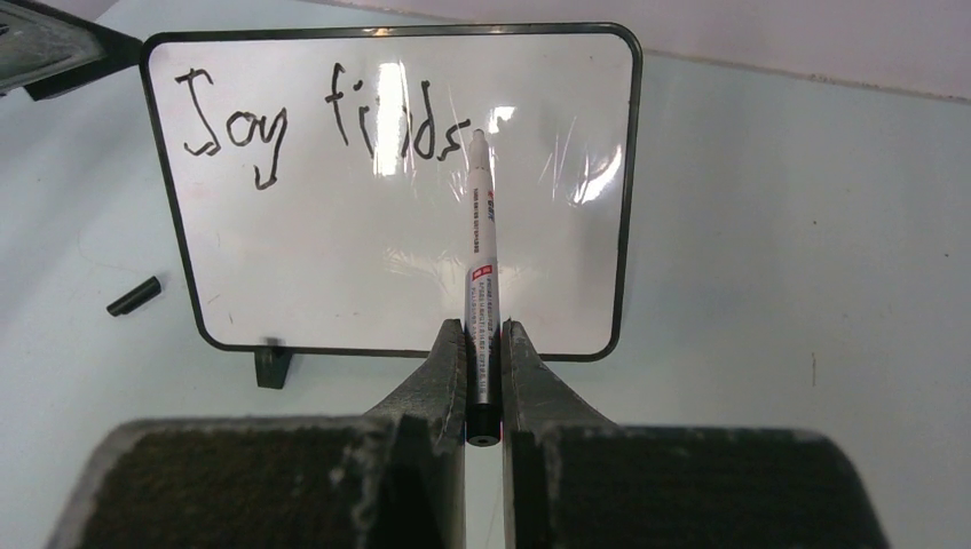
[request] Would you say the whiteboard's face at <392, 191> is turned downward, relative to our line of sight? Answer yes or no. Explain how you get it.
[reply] Normal (right, down, forward): x=-0.04, y=0.33, z=-0.94
Result: Yes.
